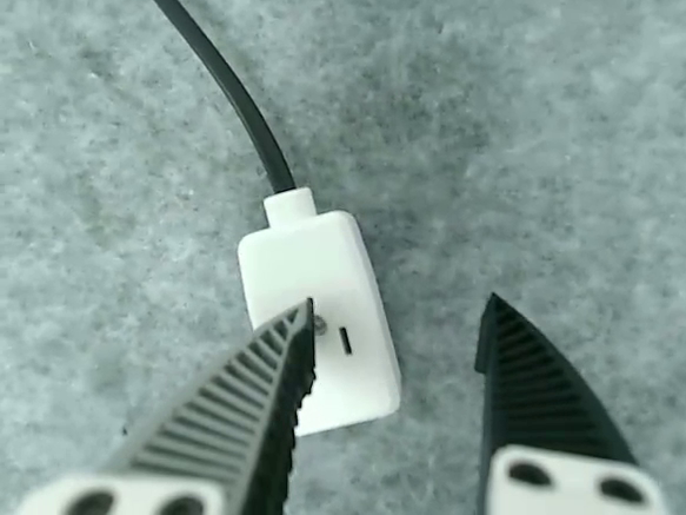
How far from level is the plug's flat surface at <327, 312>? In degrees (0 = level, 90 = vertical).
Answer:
8°
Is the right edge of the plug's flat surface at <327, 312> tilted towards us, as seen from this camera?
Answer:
yes
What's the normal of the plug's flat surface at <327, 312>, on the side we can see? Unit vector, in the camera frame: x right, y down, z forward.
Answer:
[-0.14, -0.02, -0.99]
